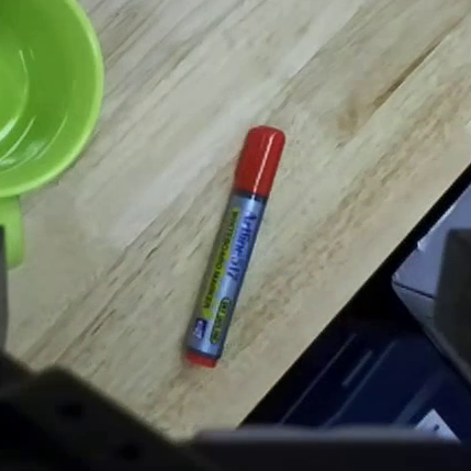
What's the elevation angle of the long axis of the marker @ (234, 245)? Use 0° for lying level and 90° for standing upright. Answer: 3°
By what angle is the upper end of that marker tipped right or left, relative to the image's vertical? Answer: 17° right
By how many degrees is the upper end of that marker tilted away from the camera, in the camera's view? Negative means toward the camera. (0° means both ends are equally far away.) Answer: 2
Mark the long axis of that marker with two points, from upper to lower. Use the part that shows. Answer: (270, 126) and (197, 365)
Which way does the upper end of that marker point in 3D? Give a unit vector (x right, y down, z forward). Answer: (0.29, -0.96, 0.04)
